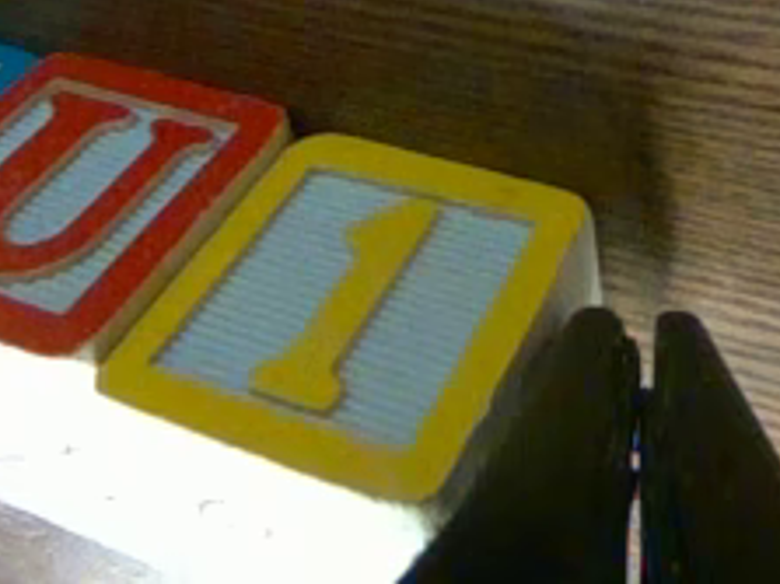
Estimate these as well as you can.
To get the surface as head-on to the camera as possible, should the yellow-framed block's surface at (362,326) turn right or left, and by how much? turn it right by 14°
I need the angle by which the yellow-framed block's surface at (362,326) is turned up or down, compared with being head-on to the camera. up by 37°
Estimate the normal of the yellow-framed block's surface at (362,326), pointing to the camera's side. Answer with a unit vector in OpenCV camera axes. [-0.19, -0.61, -0.77]
